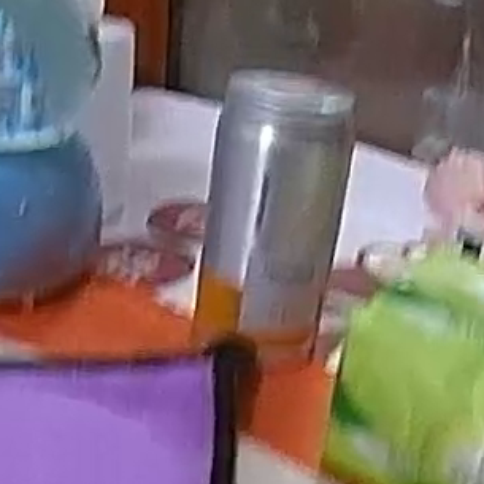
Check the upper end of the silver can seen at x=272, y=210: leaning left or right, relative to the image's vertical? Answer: Right
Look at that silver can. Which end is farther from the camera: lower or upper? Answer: Lower
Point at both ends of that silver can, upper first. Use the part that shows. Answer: x=291, y=74 and x=251, y=347
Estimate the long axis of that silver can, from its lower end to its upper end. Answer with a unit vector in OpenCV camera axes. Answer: (0.14, -0.95, -0.27)
